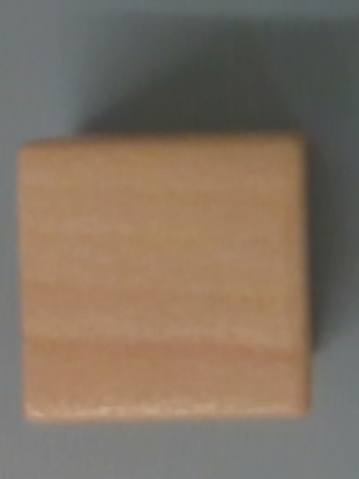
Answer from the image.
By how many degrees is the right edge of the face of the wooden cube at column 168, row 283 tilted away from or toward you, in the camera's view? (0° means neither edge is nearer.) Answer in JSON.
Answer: {"direction": "toward", "degrees": 8}
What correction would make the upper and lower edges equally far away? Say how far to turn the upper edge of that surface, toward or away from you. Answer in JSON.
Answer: {"turn": "away", "degrees": 8}
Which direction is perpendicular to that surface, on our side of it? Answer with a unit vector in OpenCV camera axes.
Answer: (-0.13, 0.10, -0.99)
